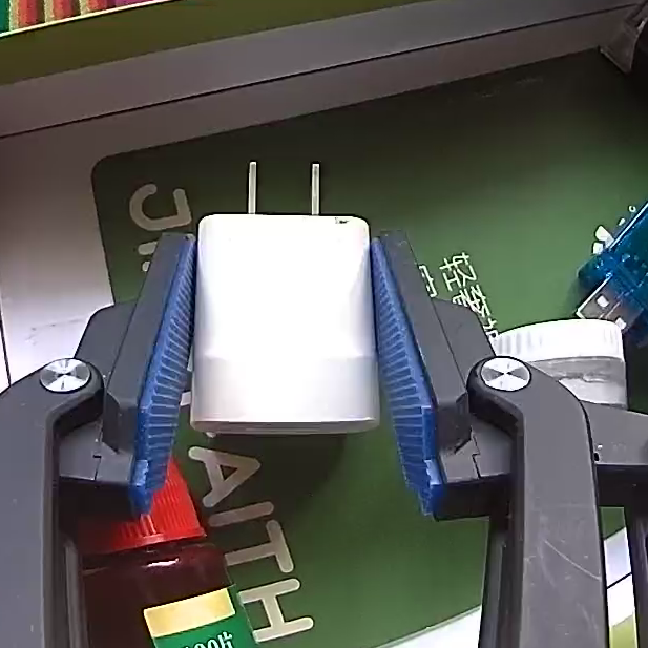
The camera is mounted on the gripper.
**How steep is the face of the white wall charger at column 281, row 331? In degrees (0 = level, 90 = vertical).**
1°.

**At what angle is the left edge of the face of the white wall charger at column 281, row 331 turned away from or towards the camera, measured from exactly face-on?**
Towards by 5°.

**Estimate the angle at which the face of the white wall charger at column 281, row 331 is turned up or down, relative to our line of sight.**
Up by 15°.

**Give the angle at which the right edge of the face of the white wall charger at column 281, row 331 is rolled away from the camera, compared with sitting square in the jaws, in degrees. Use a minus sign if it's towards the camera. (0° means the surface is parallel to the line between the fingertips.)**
3

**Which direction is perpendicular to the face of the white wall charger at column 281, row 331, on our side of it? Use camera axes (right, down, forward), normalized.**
[0.13, -0.27, -0.95]

